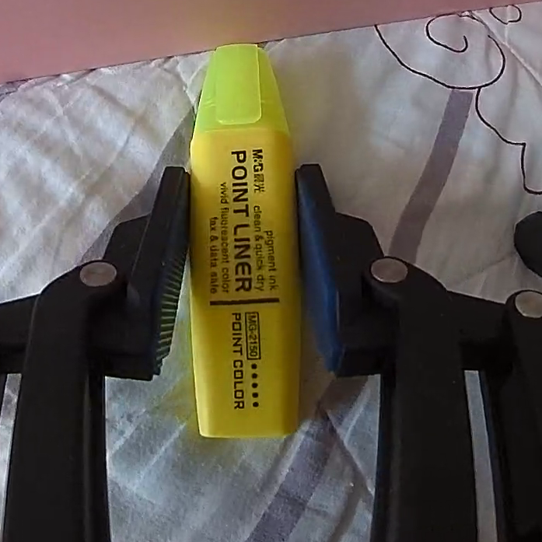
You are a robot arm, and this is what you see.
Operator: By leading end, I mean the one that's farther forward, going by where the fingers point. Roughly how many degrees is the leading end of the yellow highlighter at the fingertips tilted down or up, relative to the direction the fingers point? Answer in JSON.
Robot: {"direction": "up", "degrees": 42}
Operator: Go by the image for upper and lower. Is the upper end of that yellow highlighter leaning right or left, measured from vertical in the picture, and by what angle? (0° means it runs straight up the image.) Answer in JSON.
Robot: {"direction": "left", "degrees": 1}
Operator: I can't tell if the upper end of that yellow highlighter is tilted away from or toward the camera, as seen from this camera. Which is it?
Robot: away
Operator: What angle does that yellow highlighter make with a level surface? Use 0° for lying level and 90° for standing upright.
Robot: 7°
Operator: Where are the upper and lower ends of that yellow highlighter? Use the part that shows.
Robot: 239,44 and 248,437
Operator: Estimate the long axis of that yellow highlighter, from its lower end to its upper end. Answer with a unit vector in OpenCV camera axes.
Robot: [-0.04, -0.99, 0.13]
